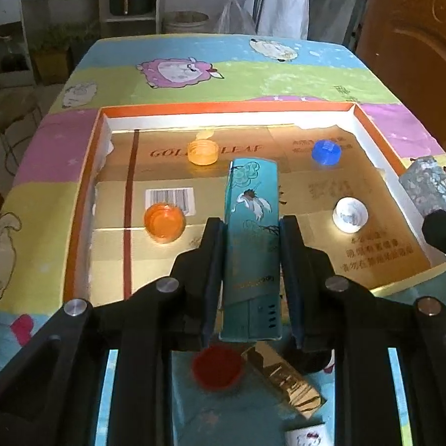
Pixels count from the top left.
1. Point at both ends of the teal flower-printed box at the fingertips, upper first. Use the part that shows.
(253, 158) and (252, 342)
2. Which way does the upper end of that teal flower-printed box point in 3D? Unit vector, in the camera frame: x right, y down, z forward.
x=0.05, y=-0.91, z=0.41
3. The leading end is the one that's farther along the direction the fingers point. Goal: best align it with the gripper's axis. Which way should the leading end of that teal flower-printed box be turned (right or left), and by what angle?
0°
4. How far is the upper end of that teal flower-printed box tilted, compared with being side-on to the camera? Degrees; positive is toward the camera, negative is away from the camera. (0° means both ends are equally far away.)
-21
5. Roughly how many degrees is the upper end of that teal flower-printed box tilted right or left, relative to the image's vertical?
0°
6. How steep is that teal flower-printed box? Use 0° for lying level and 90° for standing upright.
12°
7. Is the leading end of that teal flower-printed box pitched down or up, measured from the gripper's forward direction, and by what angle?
36° up
